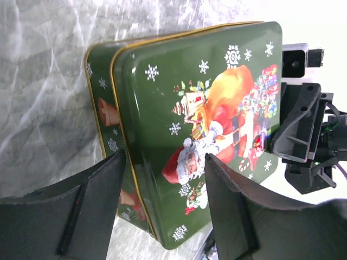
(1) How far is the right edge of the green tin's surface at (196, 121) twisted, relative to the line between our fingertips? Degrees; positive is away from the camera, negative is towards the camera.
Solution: 39
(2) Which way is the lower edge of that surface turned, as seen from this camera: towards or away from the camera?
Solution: away
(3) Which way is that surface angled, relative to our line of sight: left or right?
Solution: right
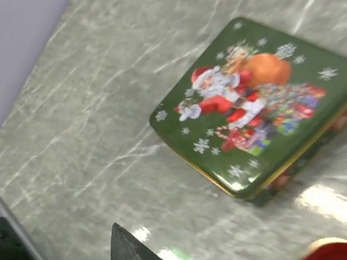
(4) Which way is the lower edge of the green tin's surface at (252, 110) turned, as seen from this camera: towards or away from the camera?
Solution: towards
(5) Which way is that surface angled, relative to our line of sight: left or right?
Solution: left
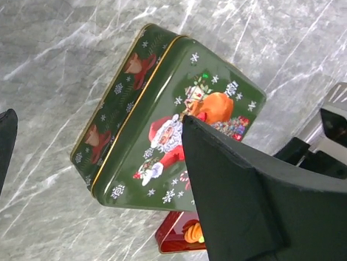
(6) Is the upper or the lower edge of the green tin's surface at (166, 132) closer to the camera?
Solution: upper
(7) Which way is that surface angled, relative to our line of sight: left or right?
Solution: right
